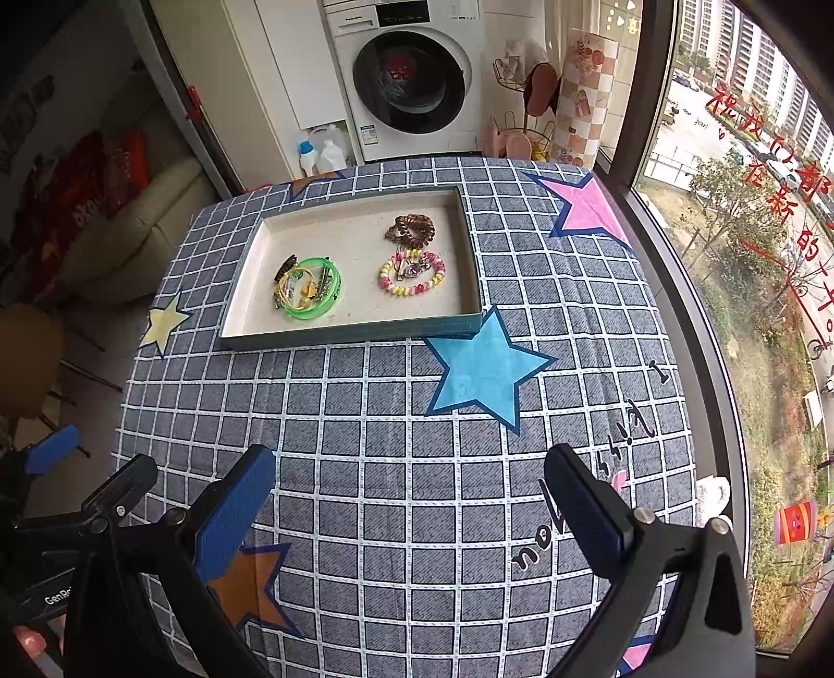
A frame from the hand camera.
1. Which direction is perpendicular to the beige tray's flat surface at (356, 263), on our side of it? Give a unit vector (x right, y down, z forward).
x=-0.10, y=-0.47, z=-0.88
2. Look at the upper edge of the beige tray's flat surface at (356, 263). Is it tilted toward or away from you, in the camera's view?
Away.
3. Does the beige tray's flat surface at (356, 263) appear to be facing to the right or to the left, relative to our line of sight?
Left.
